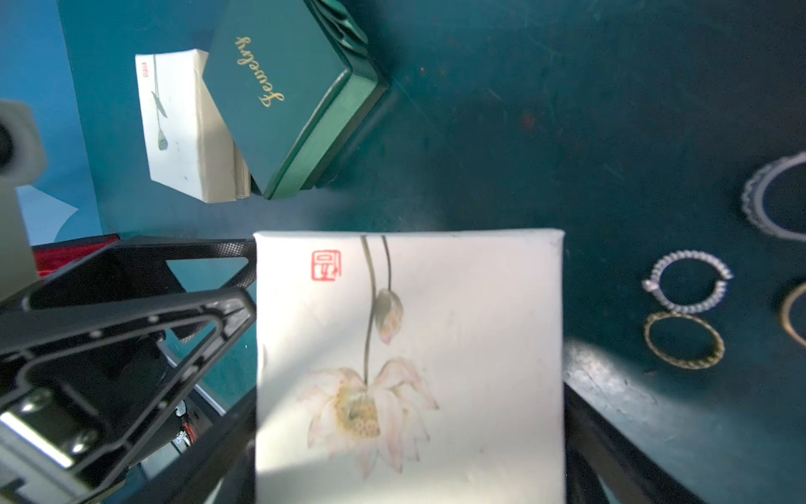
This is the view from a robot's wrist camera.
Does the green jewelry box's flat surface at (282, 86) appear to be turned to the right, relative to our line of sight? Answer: no
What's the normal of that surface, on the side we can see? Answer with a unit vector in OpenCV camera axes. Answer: (-0.51, 0.20, -0.84)
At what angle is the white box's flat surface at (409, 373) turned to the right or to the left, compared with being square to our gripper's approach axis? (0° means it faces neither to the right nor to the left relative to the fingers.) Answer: 1 deg left
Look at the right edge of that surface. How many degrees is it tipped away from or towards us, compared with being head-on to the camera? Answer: 0 deg
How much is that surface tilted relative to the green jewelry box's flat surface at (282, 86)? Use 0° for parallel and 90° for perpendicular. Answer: 32 deg
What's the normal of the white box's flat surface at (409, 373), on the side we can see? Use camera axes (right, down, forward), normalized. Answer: (-0.02, 0.02, -1.00)
